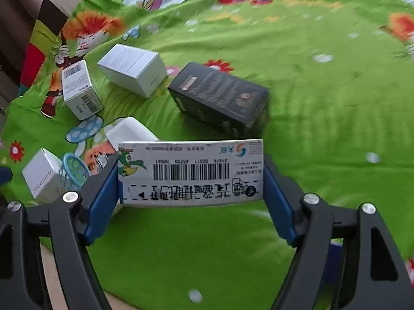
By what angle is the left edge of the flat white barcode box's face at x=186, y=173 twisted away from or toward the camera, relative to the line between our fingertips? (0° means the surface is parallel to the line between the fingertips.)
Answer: Toward by 8 deg.
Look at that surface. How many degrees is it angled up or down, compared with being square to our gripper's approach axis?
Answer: Up by 30 deg.
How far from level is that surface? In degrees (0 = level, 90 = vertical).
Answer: 35 deg.
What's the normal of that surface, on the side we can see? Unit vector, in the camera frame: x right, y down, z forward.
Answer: x=0.21, y=0.01, z=-0.98
